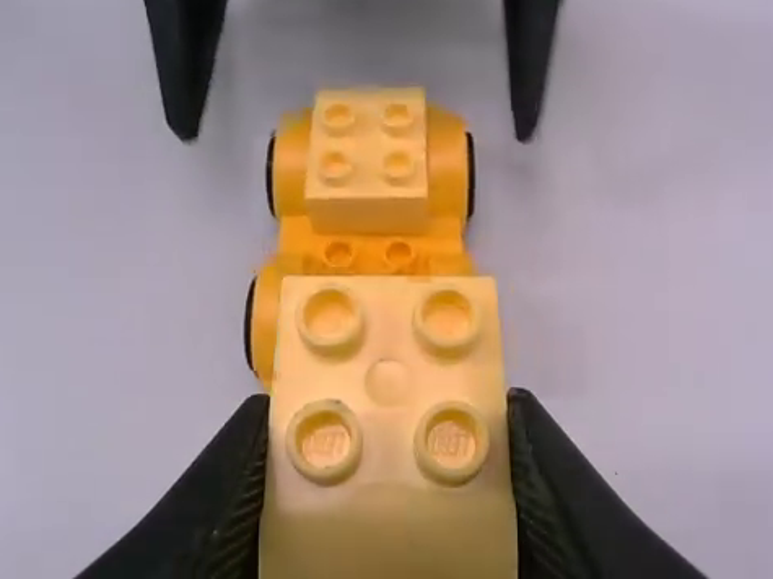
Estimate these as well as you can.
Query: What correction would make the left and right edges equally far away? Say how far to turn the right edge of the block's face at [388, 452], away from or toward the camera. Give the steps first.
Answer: Normal (right, down, forward): [-0.02, -0.37, -0.93]
Result: turn it 1° away from the camera
